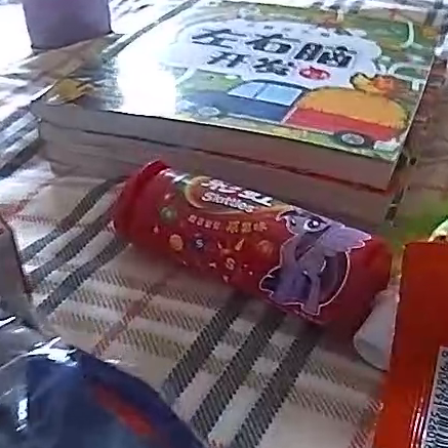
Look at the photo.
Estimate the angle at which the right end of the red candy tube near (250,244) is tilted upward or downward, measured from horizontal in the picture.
Downward by 21 deg.
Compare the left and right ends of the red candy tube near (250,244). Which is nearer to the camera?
The right end.
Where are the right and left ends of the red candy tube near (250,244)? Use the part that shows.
(382,299) and (116,194)
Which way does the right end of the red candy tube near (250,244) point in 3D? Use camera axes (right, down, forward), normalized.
x=0.83, y=0.30, z=-0.47
